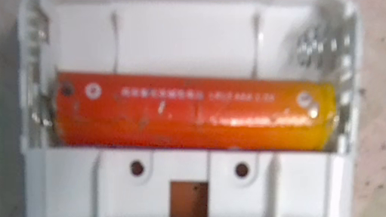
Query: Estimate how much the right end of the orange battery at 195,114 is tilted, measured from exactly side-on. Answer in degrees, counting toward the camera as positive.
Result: -2
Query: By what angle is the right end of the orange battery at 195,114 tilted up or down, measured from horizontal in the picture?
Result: 2° down
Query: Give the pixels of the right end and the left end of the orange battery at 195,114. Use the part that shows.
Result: 337,118 and 53,110
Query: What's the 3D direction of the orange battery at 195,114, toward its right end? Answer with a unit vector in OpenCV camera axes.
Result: x=1.00, y=0.03, z=0.03
